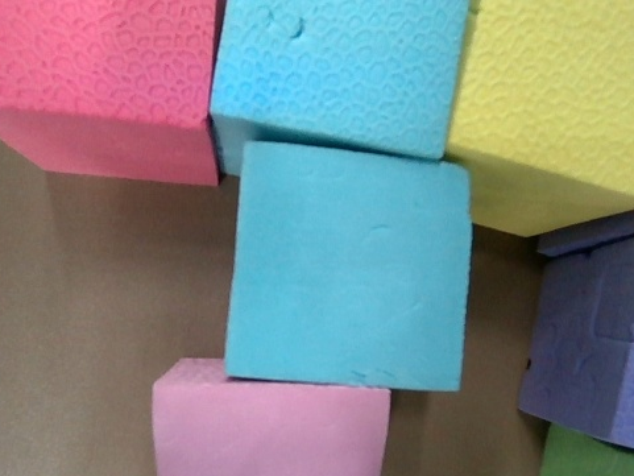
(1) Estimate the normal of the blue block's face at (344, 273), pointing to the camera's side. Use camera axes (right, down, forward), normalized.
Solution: x=0.12, y=-0.12, z=-0.99
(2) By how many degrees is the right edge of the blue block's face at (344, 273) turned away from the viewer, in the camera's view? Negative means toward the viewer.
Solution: 10
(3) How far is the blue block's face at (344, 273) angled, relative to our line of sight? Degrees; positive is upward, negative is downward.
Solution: 3
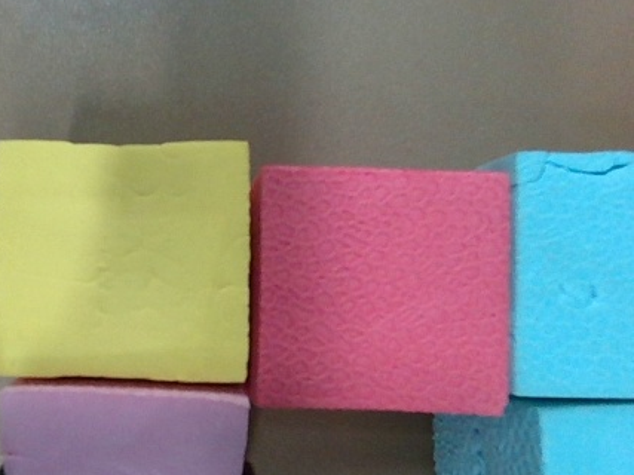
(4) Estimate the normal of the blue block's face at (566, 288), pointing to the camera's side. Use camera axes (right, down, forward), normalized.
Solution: x=0.23, y=-0.11, z=-0.97
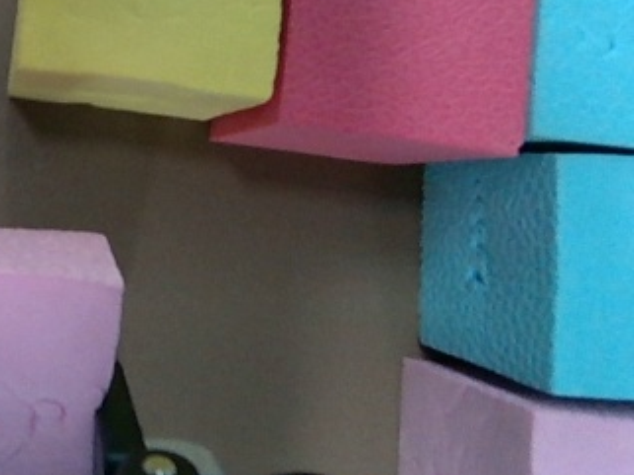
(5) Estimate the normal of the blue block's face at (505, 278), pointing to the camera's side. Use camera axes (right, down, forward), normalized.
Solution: x=-0.92, y=-0.04, z=-0.39
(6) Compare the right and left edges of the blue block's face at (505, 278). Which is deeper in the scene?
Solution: Left
